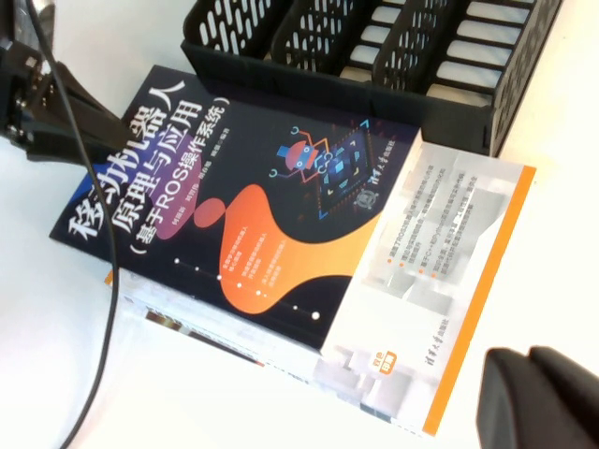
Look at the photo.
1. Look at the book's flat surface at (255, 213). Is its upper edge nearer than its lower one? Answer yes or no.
No.
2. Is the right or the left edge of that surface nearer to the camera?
Right.
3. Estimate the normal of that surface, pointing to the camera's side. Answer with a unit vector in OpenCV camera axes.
(-0.24, -0.42, -0.87)
